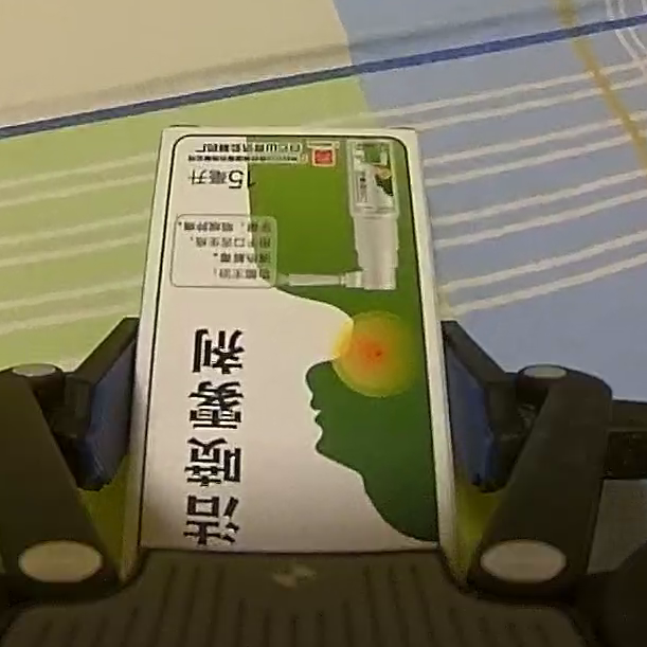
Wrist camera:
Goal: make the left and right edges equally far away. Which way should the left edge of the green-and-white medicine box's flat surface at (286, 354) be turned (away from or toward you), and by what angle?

turn it away from me by 1°

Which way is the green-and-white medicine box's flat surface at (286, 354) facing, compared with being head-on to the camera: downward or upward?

up

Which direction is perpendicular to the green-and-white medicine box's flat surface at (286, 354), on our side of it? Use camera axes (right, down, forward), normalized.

x=0.05, y=-0.42, z=-0.91

